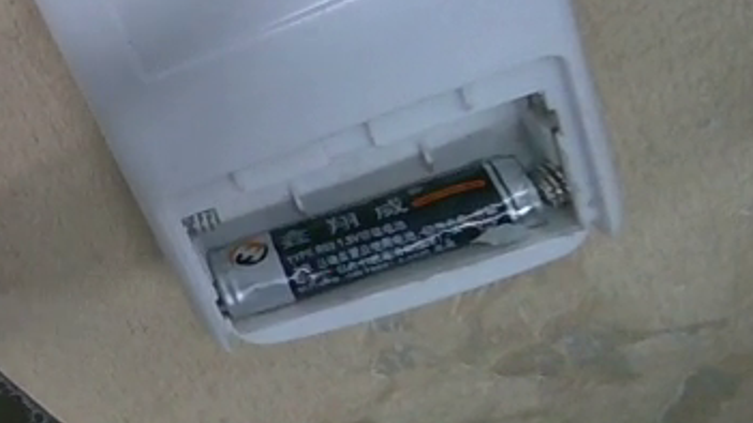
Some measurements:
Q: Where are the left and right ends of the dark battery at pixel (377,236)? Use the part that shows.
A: (217,293) and (560,171)
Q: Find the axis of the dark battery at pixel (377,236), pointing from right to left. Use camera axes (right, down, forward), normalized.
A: [-0.92, 0.38, -0.07]
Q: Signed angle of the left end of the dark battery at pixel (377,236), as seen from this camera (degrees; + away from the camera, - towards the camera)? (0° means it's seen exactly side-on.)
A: -4
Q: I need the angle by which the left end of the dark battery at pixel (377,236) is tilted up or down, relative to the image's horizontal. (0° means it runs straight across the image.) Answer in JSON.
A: {"direction": "down", "degrees": 20}
